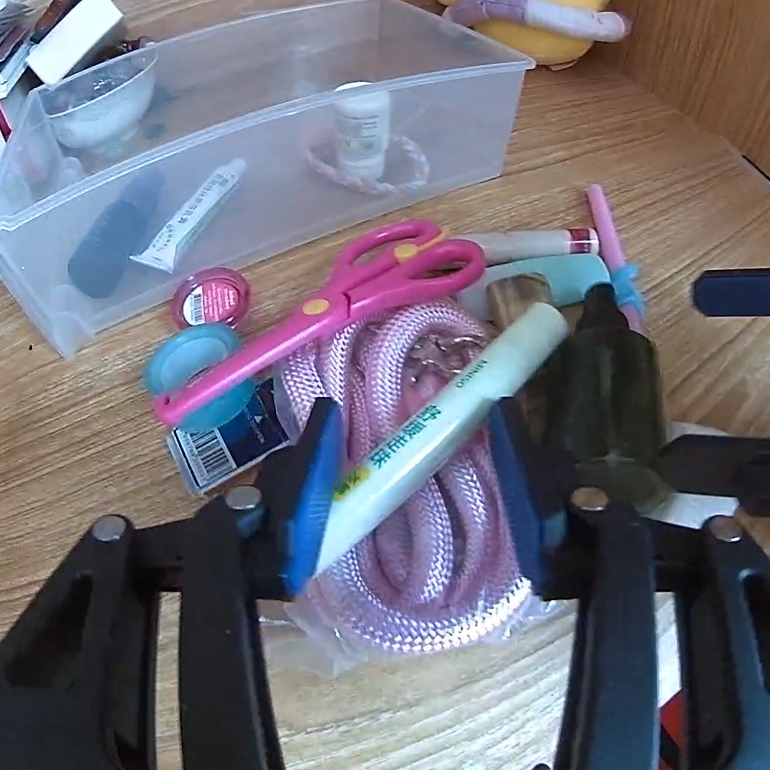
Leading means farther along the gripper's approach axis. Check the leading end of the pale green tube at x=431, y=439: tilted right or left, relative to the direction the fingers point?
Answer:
Right.
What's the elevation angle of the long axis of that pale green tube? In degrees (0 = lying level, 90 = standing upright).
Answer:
1°.
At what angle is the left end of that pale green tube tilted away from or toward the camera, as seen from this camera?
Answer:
Toward the camera by 24°.
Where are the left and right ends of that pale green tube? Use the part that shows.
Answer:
x=300, y=561 and x=555, y=307
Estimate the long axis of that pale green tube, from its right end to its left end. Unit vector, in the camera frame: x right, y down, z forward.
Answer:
(-0.70, 0.62, -0.36)
